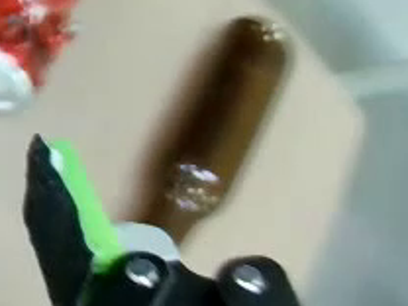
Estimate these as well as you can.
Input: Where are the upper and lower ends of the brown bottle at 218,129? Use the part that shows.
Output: 269,21 and 161,233
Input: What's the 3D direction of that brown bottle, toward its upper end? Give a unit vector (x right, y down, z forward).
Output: (0.45, -0.83, 0.33)
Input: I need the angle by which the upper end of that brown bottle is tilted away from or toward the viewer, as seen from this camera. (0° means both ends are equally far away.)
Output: Away from the viewer by 22°.
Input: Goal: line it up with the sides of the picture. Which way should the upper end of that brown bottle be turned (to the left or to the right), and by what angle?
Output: Turn it to the left by 27°.
